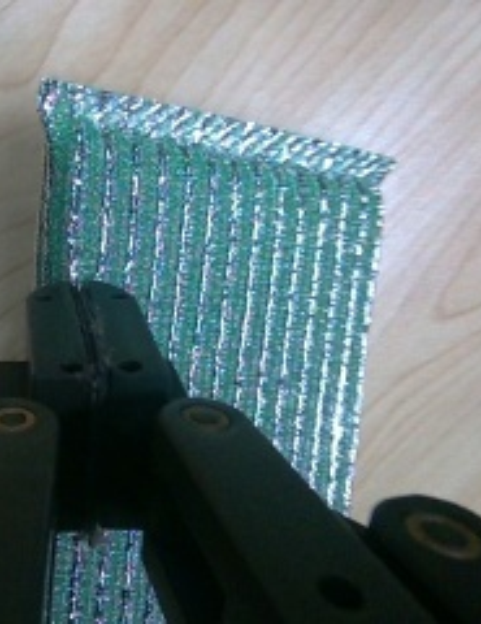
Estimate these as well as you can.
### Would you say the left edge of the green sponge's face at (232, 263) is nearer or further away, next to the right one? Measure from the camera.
Nearer

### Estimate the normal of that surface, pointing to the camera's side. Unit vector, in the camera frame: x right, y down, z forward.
x=0.47, y=0.07, z=-0.88

